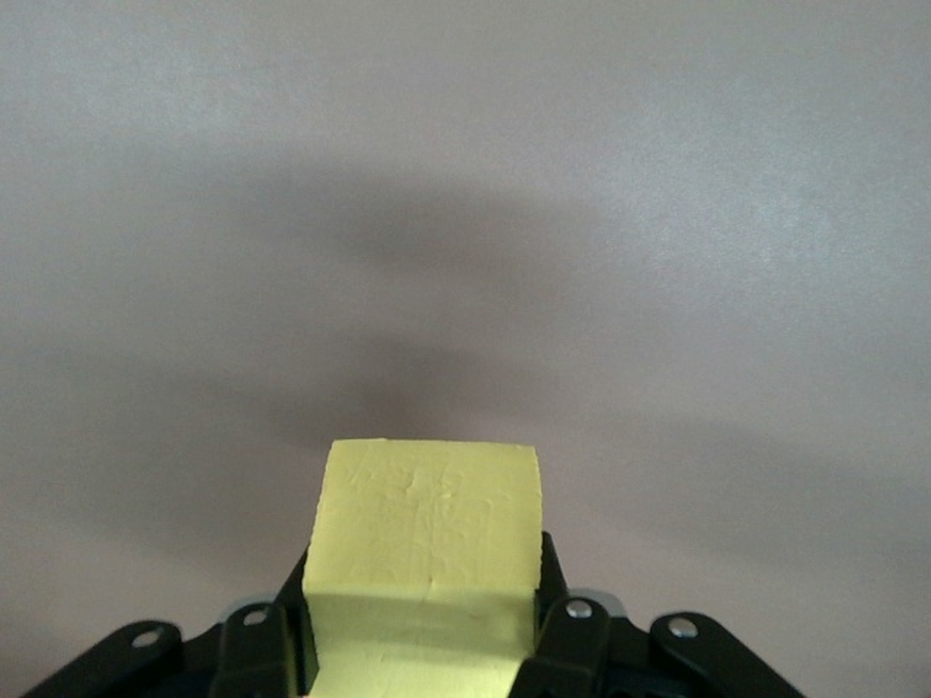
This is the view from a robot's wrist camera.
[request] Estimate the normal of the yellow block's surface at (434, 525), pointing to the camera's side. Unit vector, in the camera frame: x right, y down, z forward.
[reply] x=0.01, y=-0.74, z=-0.68
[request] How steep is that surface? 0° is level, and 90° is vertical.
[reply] 62 degrees
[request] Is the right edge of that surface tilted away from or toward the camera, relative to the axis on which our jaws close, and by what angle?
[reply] 1 degree away
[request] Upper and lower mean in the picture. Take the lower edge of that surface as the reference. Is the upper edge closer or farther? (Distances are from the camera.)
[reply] farther
